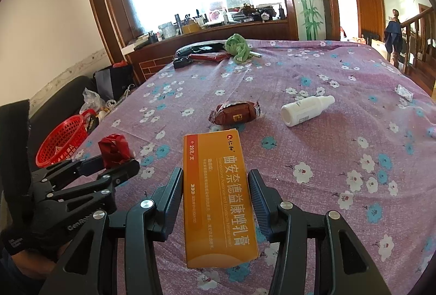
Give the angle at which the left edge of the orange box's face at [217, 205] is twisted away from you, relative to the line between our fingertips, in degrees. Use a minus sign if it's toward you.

3

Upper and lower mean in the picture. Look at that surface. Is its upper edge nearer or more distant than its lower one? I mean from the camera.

More distant

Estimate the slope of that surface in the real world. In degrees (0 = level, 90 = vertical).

13 deg

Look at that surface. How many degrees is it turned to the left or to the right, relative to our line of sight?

Left by 2 deg

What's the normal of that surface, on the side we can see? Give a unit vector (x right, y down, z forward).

(-0.04, -0.57, -0.82)

